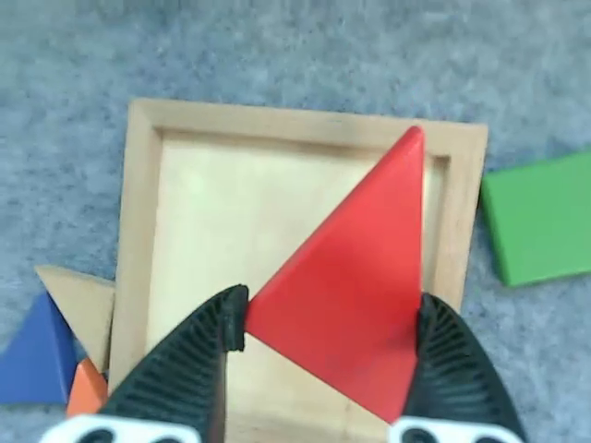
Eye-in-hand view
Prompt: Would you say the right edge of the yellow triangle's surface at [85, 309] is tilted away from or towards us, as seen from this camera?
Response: towards

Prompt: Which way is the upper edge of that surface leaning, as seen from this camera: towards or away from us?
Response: towards

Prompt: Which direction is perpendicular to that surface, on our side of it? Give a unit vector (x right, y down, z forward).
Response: (-0.09, 0.08, -0.99)

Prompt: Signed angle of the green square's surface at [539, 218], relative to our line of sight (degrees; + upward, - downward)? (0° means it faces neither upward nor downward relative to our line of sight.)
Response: -2

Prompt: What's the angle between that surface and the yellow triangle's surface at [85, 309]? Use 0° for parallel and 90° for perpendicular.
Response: 11°

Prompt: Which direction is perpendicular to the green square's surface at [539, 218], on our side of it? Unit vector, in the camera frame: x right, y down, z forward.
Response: (-0.27, 0.05, -0.96)

